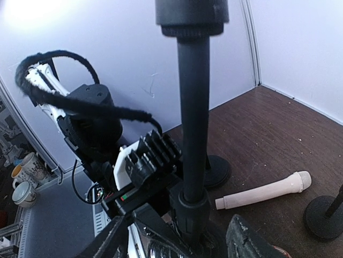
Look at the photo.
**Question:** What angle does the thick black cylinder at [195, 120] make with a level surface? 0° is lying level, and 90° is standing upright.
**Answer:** 77 degrees

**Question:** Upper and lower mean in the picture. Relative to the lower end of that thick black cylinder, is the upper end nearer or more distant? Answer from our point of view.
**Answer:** nearer

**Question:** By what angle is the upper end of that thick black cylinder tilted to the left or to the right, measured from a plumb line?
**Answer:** 13 degrees right

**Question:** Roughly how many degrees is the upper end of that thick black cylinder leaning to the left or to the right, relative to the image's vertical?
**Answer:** 0 degrees

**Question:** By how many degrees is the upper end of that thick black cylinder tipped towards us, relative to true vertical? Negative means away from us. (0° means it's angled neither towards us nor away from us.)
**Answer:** 1

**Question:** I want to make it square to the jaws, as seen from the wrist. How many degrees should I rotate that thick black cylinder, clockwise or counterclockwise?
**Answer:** turn it 2 degrees CW

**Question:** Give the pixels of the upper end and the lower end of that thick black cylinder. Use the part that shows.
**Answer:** [194, 37] and [193, 202]

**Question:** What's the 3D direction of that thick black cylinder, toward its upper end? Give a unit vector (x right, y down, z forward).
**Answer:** x=-0.07, y=-0.81, z=-0.58

